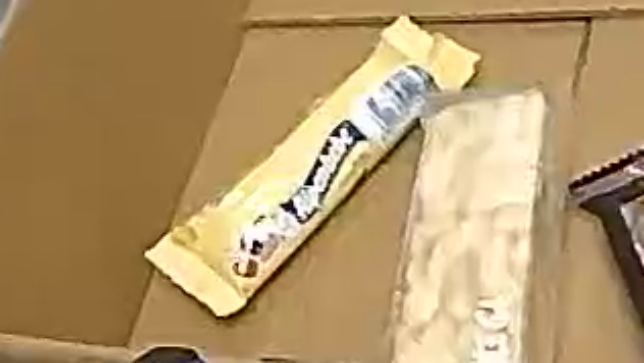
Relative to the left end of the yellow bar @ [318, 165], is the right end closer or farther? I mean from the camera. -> farther
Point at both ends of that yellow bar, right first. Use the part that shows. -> [456, 32] and [181, 299]
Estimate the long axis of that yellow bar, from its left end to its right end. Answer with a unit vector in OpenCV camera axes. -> x=0.70, y=-0.67, z=0.24
